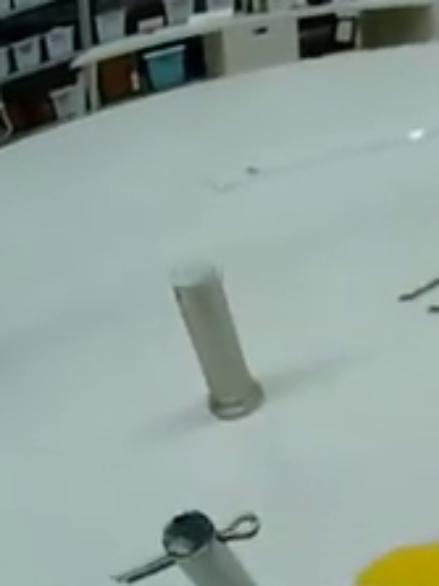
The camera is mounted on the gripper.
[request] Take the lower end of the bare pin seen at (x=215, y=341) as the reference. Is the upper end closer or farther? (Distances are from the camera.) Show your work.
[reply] Ends: upper (x=191, y=265); lower (x=243, y=416)
Axis, lower to upper (right, down, forward): (-0.26, -0.84, -0.48)
Result: Closer.
